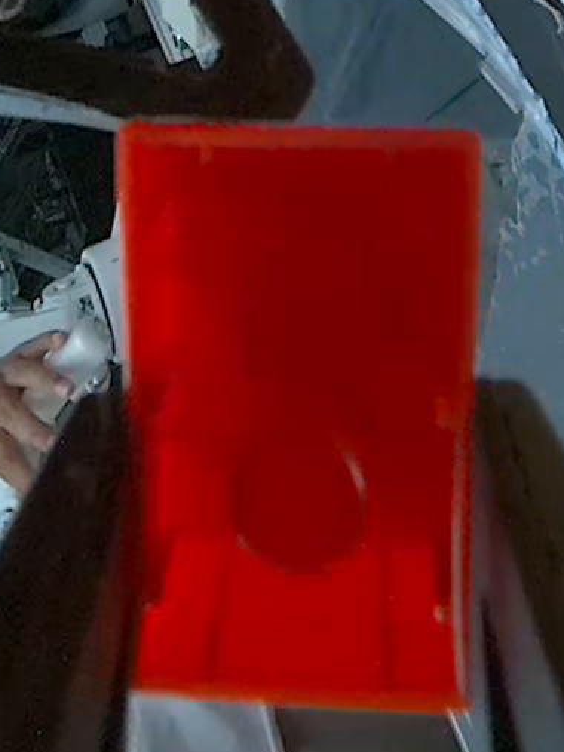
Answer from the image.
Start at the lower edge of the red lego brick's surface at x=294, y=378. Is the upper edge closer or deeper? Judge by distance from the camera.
Closer.
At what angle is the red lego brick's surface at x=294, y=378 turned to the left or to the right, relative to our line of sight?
To the left by 1°.
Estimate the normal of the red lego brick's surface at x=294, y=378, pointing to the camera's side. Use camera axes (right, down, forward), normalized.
[-0.03, 0.46, -0.89]
